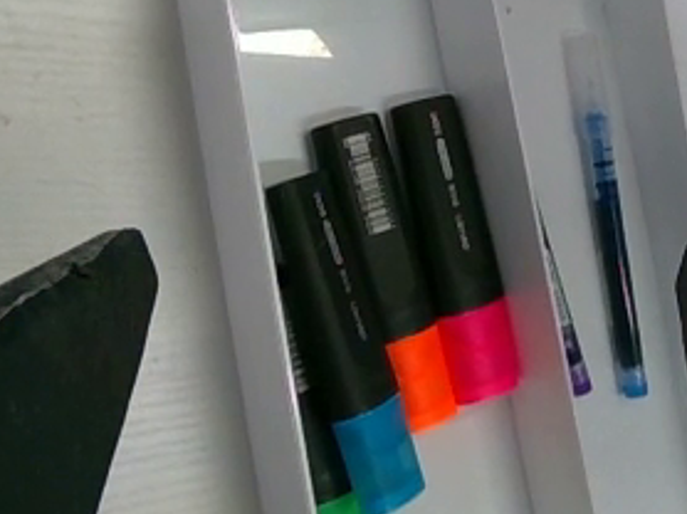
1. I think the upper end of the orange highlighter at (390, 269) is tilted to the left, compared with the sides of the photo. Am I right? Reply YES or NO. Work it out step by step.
Ends: upper (342, 119); lower (440, 424)
Result: YES
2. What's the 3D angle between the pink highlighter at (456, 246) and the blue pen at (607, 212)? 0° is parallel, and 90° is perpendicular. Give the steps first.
Ends: lower (492, 398); upper (422, 99)
Axis, upper to lower (right, down, forward): (0.24, 0.96, 0.12)
Other ends: upper (579, 33); lower (635, 397)
Other axis, lower to upper: (-0.16, -0.98, -0.10)
Result: 5 deg
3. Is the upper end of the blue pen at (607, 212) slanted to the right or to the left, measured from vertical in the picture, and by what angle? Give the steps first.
Ends: upper (579, 33); lower (635, 397)
Result: 9 deg to the left
